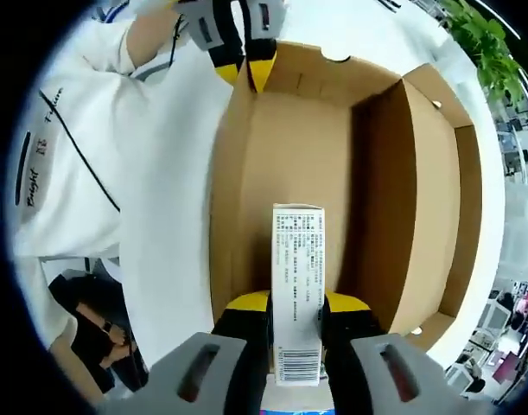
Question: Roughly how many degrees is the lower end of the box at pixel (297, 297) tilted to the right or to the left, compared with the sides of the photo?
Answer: To the right by 1°

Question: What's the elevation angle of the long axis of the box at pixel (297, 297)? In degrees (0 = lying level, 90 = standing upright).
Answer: 10°

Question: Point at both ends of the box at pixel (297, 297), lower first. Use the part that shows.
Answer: (297, 386) and (296, 204)

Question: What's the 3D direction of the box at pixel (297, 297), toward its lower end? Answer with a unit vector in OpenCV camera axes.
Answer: x=-0.01, y=0.98, z=-0.18

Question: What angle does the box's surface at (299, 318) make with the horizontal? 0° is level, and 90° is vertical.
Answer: 13°

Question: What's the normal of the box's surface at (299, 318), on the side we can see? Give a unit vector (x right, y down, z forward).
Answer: x=-0.12, y=-0.21, z=-0.97

